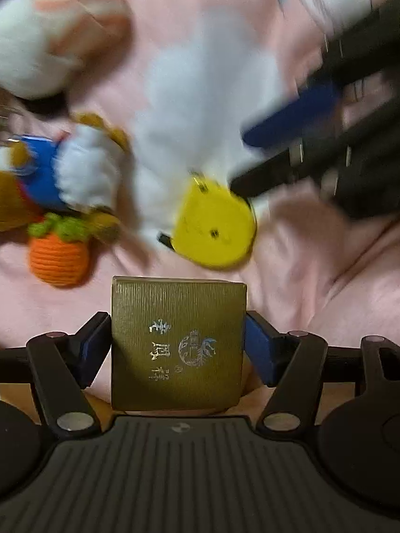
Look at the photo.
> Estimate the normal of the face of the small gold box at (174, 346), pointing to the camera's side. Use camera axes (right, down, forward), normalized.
[0.11, 0.07, -0.99]
